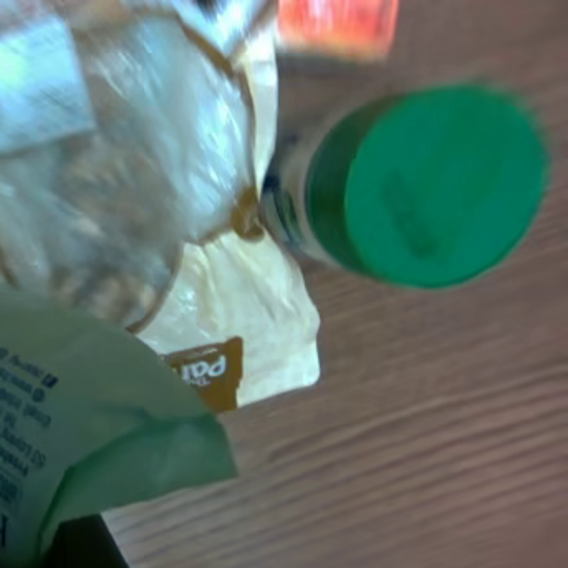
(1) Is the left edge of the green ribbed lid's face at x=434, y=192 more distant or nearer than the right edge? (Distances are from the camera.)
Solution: nearer
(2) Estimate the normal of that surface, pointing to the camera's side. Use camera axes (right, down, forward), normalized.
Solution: (0.39, 0.19, -0.90)
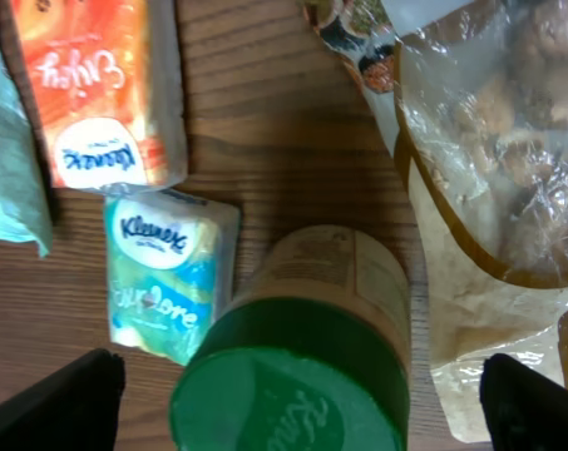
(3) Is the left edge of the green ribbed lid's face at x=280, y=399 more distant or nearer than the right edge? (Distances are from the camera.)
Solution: more distant
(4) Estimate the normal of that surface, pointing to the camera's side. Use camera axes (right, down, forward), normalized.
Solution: (-0.26, 0.27, -0.93)
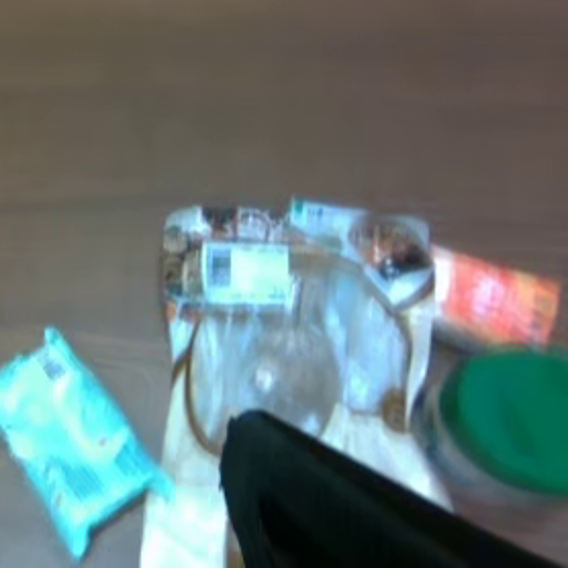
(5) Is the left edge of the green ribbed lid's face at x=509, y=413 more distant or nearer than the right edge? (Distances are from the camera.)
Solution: nearer
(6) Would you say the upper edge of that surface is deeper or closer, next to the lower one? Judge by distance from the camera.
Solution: deeper
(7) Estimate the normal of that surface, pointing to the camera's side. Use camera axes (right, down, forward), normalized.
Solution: (0.09, -0.43, -0.90)
